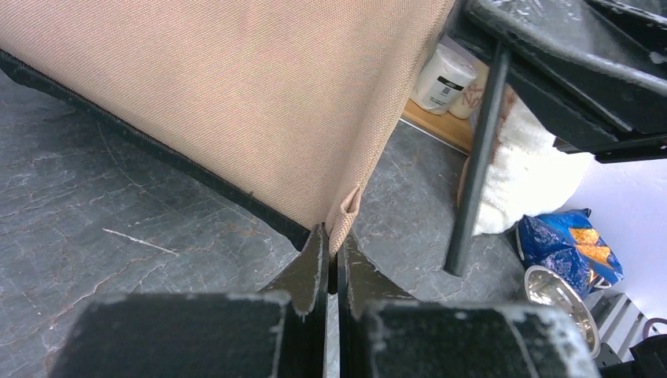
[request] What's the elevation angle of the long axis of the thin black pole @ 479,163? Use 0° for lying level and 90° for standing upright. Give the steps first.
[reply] Ends: lower 454,275; upper 505,41
Axis, upper to lower (right, down, forward): (-0.27, 0.96, -0.13)
Up: (0.44, -0.59, -0.68)
Result: 36 degrees
